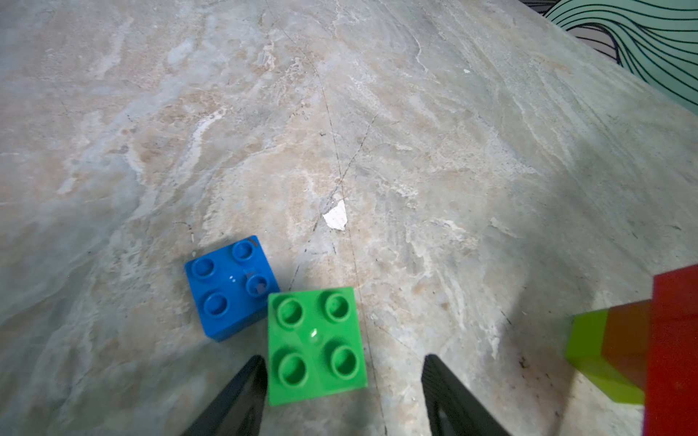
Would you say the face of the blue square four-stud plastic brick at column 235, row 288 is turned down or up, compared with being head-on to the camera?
Up
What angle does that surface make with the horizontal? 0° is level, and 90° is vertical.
3°
